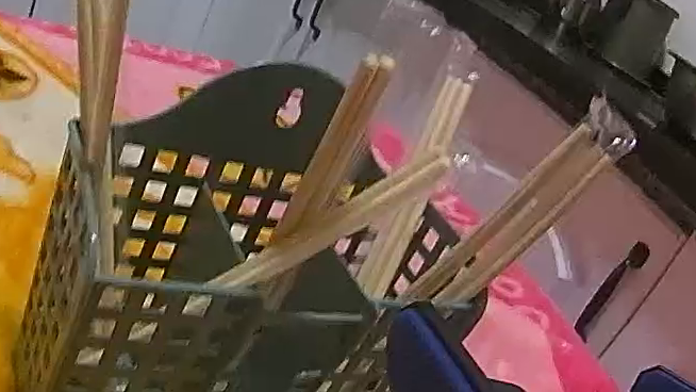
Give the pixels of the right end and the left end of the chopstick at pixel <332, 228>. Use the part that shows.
<446, 157> and <214, 294>
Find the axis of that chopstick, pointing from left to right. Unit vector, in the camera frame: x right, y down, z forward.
[0.84, -0.50, -0.22]
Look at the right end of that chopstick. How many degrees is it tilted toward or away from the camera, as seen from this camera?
16 degrees toward
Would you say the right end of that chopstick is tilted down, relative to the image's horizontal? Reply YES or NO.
NO
